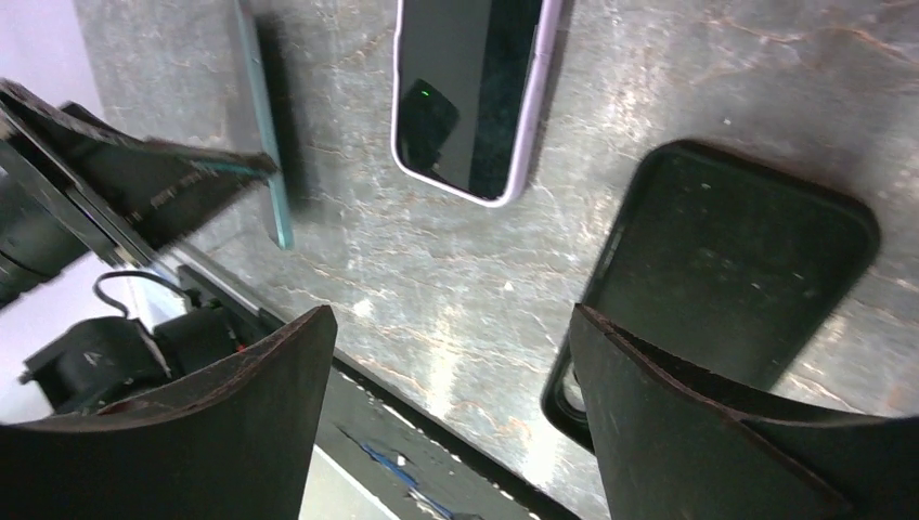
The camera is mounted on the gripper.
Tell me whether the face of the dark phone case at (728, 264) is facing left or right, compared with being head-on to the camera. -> left
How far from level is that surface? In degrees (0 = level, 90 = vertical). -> 0°
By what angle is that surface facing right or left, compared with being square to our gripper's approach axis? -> 41° left
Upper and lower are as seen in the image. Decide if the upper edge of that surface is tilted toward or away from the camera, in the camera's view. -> toward the camera
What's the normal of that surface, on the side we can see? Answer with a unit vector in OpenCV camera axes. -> (-0.61, 0.34, -0.72)
